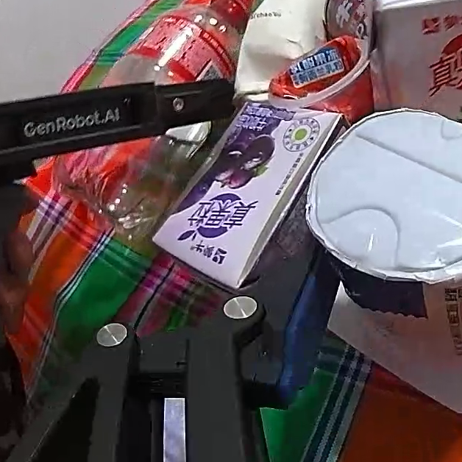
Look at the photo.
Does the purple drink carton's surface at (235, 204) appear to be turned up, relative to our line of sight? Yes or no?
yes

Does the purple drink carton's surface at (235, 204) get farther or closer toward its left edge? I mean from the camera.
farther

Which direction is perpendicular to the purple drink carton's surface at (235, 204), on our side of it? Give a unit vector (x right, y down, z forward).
x=-0.54, y=-0.51, z=-0.67

